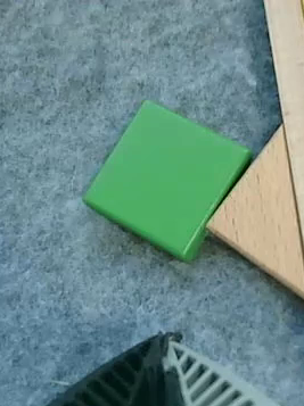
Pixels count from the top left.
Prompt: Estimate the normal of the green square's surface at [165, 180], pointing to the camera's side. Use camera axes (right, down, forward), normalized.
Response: [-0.28, -0.29, -0.92]

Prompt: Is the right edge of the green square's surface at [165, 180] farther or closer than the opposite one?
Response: closer

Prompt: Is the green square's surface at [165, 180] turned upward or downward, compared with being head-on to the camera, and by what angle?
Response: 20 degrees up

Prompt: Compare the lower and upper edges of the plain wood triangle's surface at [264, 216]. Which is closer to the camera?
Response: lower

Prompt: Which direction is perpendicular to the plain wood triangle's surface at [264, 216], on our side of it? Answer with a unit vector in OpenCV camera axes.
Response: [-0.26, -0.29, -0.92]

